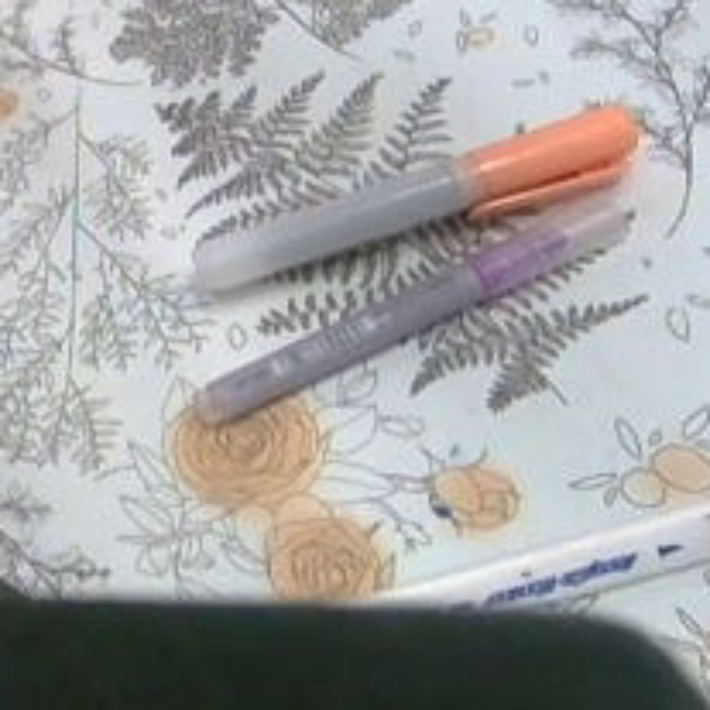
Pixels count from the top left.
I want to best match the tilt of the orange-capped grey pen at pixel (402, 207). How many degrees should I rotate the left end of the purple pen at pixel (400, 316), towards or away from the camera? turn it 9° away from the camera
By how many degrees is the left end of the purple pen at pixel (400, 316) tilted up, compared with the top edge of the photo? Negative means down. -26
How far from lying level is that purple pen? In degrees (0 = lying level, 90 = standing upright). 1°
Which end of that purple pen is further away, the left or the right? the right end
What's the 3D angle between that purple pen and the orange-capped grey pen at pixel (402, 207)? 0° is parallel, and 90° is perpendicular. 14°
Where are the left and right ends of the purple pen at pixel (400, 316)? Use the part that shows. (199, 414) and (624, 207)
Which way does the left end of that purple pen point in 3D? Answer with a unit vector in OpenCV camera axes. x=-0.86, y=0.47, z=-0.19
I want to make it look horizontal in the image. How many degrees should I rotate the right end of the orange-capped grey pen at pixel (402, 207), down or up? turn it 17° down
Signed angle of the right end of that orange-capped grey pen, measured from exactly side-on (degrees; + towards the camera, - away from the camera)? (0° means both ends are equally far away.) -6
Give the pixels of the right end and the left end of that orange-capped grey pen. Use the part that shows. (640, 134) and (193, 271)
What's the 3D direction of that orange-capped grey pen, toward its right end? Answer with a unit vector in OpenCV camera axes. x=0.95, y=-0.31, z=0.04
